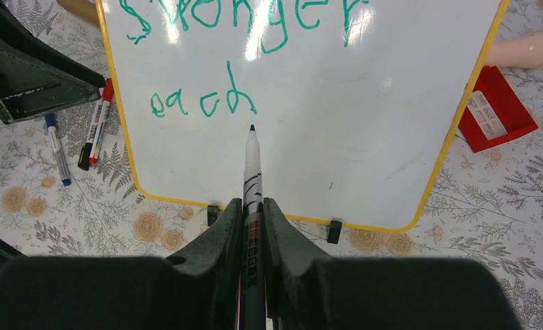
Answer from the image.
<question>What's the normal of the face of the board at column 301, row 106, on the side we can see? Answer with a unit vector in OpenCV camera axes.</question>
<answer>(-0.17, 0.49, -0.86)</answer>
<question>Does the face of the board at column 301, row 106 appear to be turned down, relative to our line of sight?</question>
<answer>Yes</answer>
